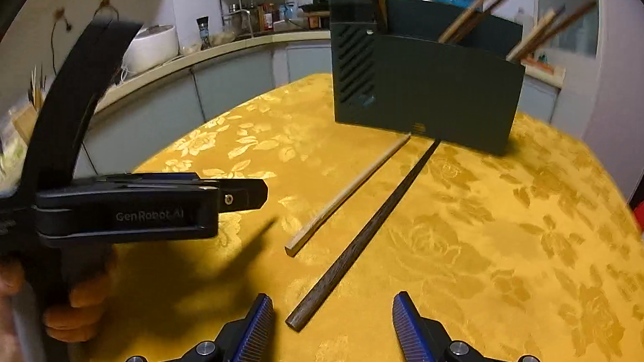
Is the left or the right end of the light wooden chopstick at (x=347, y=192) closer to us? left
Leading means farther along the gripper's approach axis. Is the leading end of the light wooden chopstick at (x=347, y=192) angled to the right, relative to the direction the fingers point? yes
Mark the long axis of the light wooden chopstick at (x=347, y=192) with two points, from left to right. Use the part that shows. (x=286, y=252) and (x=408, y=134)
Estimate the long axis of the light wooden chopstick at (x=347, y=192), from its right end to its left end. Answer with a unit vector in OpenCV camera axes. (-0.59, 0.49, -0.64)
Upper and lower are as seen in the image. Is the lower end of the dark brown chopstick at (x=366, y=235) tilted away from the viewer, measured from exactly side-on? no
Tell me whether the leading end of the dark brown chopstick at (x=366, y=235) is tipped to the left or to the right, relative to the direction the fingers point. right
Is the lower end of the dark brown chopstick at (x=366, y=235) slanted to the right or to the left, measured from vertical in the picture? left
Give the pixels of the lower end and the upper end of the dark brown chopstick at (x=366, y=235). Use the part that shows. (x=290, y=328) and (x=437, y=141)
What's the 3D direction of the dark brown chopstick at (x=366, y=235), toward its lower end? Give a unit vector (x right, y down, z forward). (-0.58, 0.48, -0.66)
